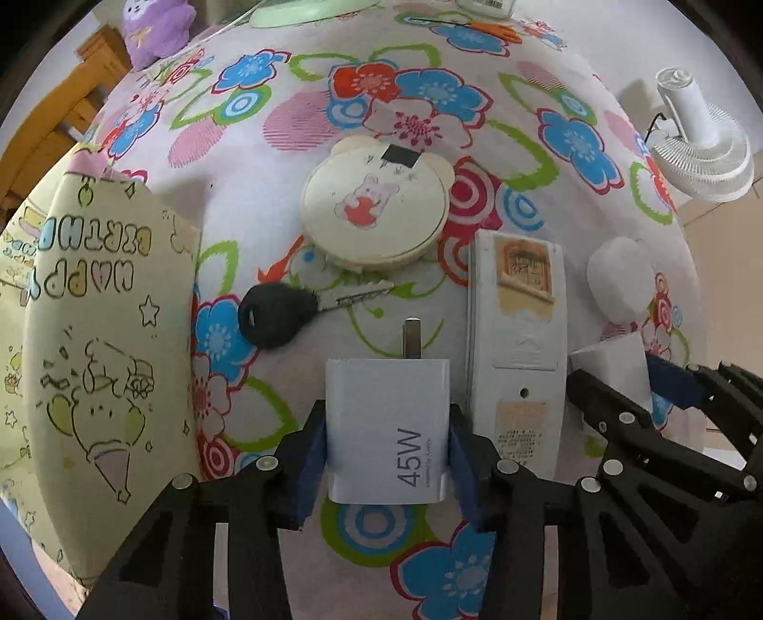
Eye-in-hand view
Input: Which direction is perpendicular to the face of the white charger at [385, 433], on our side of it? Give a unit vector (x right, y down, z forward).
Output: (-0.02, -0.21, -0.98)
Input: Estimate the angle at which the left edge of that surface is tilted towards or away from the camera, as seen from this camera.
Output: 1° away from the camera
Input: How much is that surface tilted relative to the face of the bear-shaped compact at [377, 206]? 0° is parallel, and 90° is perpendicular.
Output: 1°
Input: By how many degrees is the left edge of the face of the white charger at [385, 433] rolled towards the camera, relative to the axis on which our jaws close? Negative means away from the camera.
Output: -2
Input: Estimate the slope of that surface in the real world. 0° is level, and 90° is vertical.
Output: 1°
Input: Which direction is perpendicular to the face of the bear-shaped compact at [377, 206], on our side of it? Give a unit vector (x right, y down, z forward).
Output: (0.00, -0.20, -0.98)
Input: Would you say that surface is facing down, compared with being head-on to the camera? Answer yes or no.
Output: no
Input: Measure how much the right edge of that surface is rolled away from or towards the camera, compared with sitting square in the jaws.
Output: 0°
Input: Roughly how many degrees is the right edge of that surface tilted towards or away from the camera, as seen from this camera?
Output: 1° towards the camera
